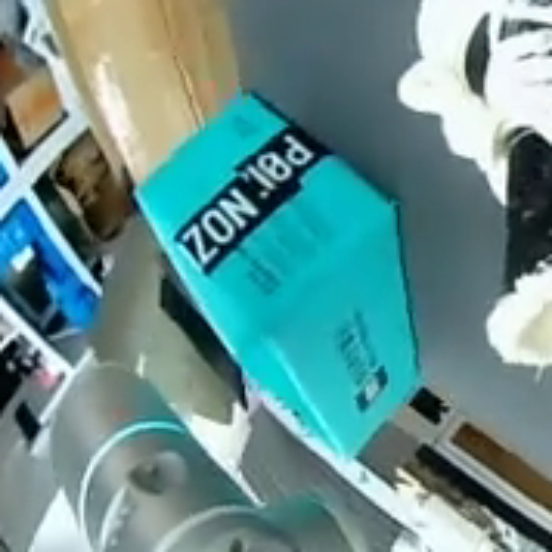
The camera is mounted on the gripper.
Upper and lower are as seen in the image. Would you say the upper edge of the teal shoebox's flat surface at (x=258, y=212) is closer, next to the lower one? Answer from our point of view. no
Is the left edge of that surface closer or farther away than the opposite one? farther away
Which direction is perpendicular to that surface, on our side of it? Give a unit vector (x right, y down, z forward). x=-0.23, y=-0.52, z=-0.82
